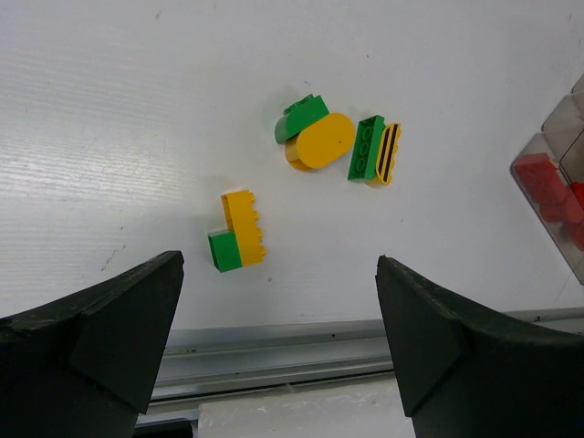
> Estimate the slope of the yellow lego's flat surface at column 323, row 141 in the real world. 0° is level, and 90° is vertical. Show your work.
Normal (right, down, forward): [0.35, 0.05, -0.93]
Up: [0.35, 0.04, -0.94]
Result: 1°.
